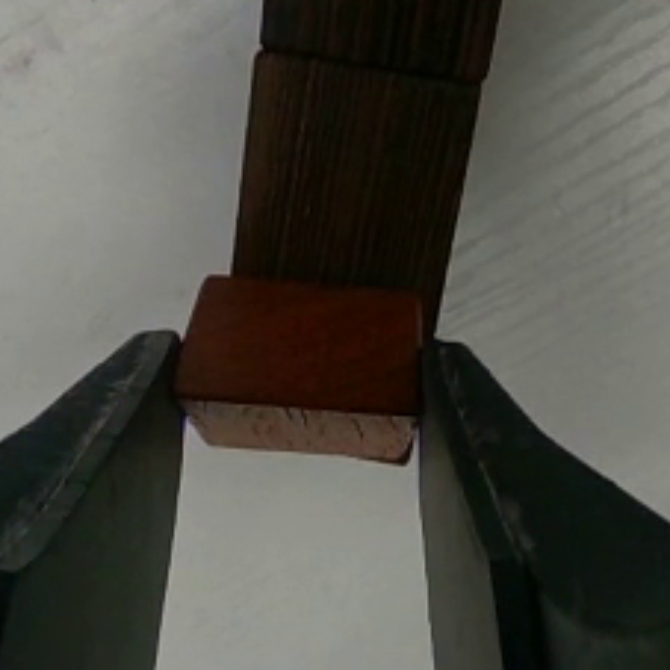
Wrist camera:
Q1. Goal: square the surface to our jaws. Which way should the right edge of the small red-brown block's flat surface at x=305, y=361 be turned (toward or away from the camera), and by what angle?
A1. Turn it 1° toward the camera

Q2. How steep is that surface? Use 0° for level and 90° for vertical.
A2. 69°

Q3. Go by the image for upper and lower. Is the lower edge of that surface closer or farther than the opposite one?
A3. Closer

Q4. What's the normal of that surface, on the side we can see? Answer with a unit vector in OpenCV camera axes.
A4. [0.02, -0.64, -0.76]

